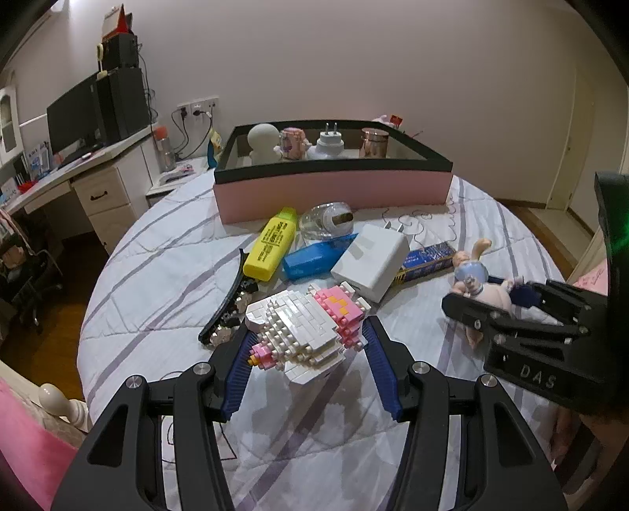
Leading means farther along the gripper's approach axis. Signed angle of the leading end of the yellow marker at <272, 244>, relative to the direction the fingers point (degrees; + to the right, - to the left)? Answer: 12
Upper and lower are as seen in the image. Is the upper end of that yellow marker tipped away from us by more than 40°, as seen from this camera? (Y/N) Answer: Y
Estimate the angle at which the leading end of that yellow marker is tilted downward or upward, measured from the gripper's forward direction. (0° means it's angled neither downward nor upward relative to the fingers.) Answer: 20° up.
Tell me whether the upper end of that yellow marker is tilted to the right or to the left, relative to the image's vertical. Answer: Right.
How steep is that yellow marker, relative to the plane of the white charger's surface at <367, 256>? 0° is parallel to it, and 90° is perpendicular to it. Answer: 16°.
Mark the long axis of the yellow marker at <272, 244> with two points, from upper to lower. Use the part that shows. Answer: <293, 208> and <252, 279>
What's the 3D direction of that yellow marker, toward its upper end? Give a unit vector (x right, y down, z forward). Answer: [0.17, -0.55, 0.82]
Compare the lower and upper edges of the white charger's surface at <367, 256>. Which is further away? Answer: Upper.
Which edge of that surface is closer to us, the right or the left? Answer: Right.
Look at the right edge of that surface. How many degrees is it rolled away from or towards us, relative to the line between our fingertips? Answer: 29° towards.
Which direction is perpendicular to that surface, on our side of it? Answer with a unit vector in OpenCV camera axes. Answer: [-0.46, -0.60, -0.65]
